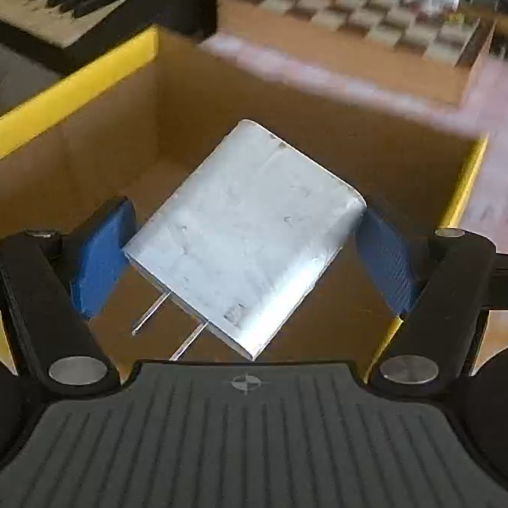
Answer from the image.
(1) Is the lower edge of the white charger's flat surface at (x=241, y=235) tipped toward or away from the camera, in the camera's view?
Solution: Toward
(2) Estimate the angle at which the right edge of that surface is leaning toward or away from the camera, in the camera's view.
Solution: 1° away
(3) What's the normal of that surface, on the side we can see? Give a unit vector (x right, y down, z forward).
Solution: [0.04, -0.26, -0.96]
